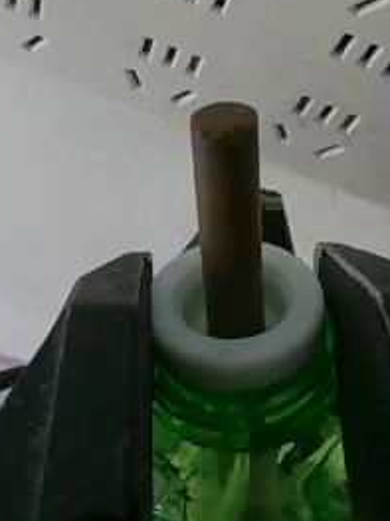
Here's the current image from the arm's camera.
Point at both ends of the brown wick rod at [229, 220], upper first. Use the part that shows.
[222, 103] and [236, 338]

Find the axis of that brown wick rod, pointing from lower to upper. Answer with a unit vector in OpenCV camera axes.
[-0.07, -0.83, -0.55]

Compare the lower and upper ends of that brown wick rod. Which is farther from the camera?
lower

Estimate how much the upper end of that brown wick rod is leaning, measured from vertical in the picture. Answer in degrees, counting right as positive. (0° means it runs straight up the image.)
-3

